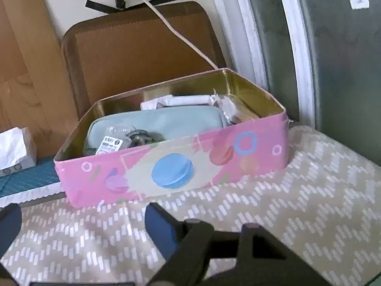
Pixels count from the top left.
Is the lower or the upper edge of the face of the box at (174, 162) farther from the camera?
the lower edge

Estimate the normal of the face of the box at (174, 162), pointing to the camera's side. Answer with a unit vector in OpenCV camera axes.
[0.10, 0.37, -0.92]

